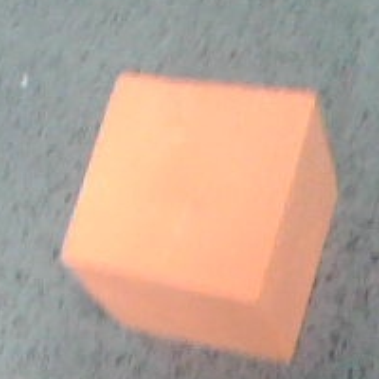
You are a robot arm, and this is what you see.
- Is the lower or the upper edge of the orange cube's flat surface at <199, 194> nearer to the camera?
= the lower edge
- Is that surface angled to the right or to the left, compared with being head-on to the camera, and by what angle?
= to the left by 14 degrees
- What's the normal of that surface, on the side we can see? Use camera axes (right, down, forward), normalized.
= (-0.23, -0.43, -0.87)
